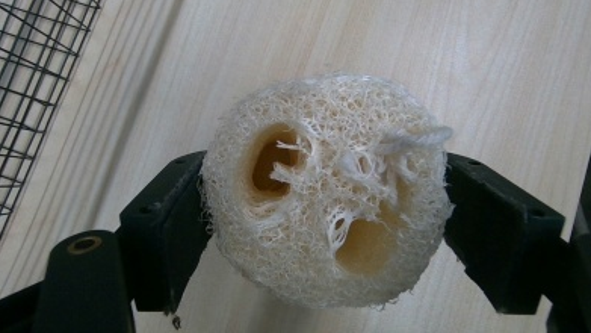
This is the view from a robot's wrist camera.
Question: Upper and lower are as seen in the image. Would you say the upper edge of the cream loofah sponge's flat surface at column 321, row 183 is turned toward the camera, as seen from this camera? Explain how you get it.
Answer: Normal (right, down, forward): x=-0.13, y=0.11, z=-0.99
Result: Yes

